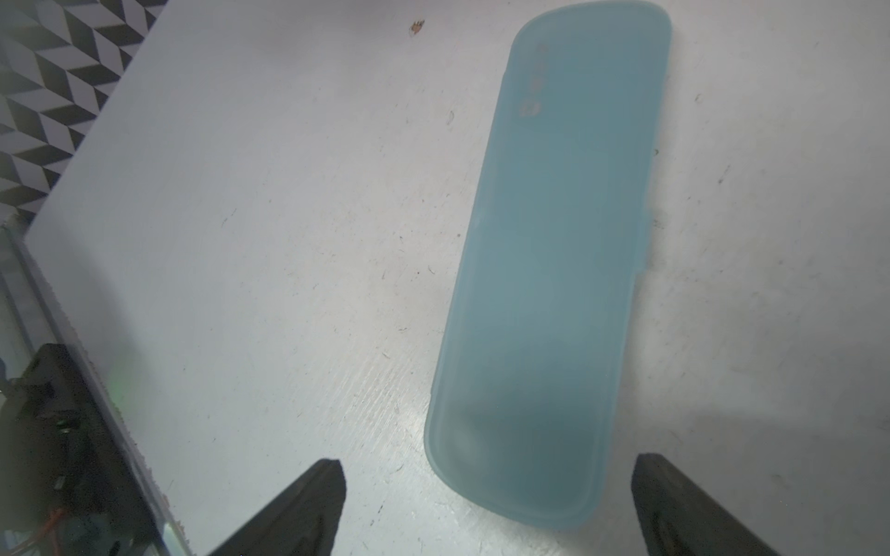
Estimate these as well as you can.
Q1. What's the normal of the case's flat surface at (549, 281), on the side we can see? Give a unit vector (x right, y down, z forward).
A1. x=-0.34, y=-0.24, z=-0.91

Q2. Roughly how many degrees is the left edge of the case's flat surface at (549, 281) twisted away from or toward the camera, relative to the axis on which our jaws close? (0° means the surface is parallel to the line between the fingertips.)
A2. Away by 17°.

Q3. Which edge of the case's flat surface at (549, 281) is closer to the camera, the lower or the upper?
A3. Lower.

